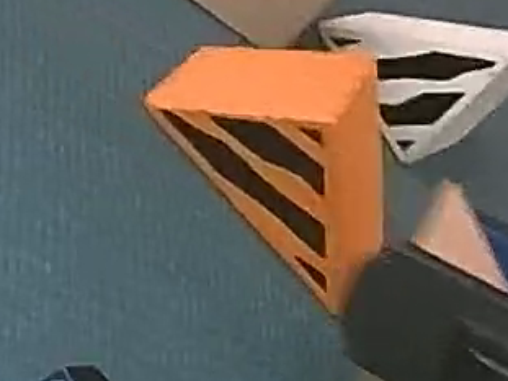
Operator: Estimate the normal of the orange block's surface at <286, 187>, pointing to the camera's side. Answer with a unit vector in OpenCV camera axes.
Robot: [-0.38, 0.43, -0.82]
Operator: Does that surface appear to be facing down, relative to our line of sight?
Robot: yes
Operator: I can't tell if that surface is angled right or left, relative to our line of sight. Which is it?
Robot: left
